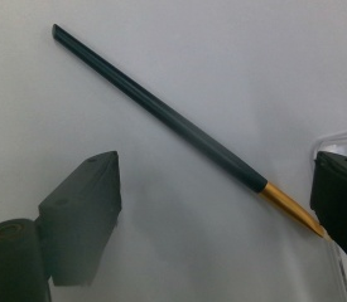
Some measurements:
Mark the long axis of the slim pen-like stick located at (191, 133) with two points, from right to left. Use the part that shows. (325, 233) and (51, 29)
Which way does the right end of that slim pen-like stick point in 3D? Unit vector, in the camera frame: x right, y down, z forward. [0.80, 0.59, 0.04]
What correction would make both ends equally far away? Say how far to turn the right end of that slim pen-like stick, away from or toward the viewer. turn it toward the viewer by 5 degrees
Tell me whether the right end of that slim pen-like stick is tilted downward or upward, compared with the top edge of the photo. down
